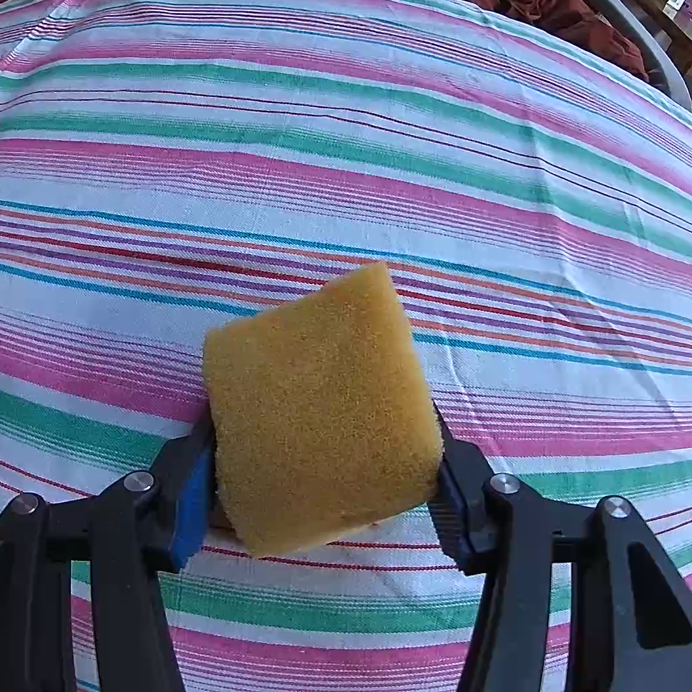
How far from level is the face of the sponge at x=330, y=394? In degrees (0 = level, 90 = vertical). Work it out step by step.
Normal (right, down, forward): (-0.05, -0.34, -0.94)
Up: (0.16, -0.28, -0.95)
Result: 13°.
